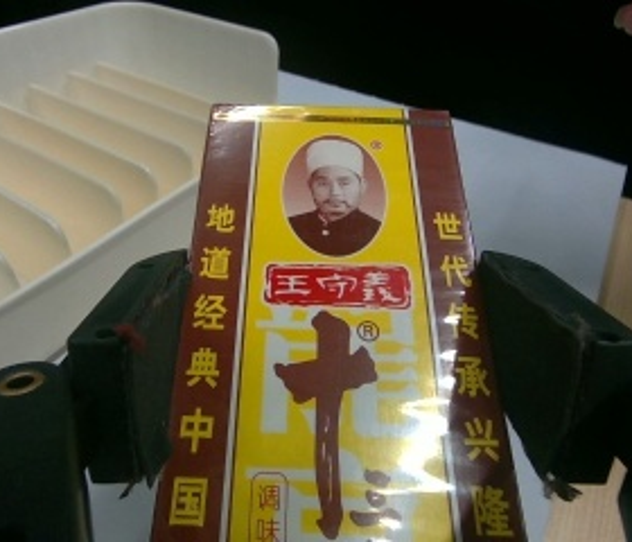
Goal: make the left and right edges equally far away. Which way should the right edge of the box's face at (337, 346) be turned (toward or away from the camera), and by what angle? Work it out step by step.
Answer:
Normal (right, down, forward): [0.07, -0.50, -0.86]
Result: turn it 7° toward the camera
